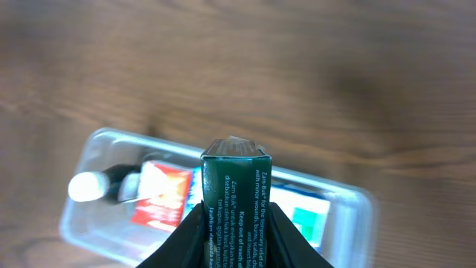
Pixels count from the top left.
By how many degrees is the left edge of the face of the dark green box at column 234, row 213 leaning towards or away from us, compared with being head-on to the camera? towards by 3°
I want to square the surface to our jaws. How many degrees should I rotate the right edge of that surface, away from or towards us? turn it towards us by 3°
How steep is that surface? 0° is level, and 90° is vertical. 19°
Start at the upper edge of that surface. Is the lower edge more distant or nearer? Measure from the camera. more distant
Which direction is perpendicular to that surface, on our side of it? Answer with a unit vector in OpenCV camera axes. [0.06, 0.08, -0.99]
